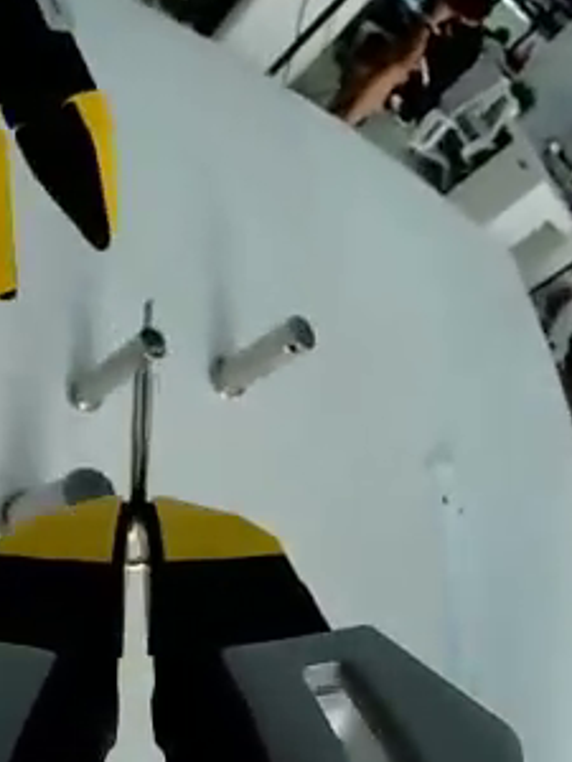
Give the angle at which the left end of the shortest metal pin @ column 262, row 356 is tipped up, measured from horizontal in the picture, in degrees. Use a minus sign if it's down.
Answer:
-32
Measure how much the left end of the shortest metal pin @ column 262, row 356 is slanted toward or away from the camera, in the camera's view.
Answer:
Away by 39°.
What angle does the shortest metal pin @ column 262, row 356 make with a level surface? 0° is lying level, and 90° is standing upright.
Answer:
90°.
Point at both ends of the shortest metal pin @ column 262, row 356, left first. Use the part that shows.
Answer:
column 213, row 386 and column 311, row 326
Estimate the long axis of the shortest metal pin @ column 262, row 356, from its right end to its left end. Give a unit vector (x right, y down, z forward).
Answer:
[-0.70, 0.38, 0.60]
